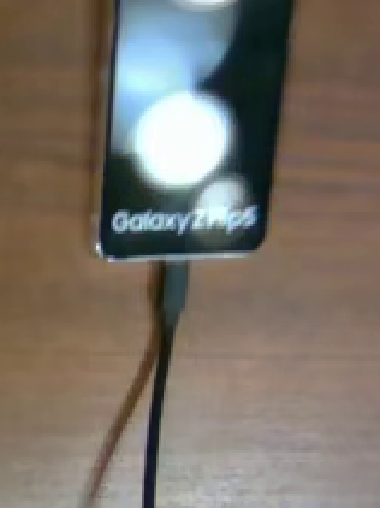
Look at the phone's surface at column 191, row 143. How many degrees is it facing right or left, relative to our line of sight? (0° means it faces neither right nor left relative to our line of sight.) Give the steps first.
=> Normal (right, down, forward): [0.55, 0.04, -0.84]
Result: right by 33 degrees
